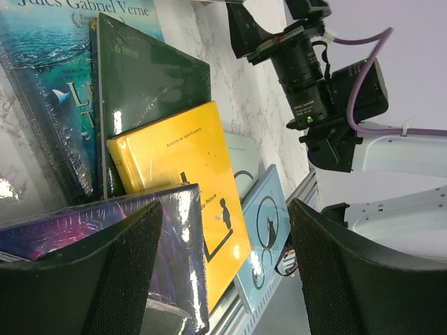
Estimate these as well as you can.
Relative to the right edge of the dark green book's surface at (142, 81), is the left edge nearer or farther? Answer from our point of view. nearer
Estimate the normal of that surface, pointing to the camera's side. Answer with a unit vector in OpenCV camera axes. [0.84, -0.04, -0.54]
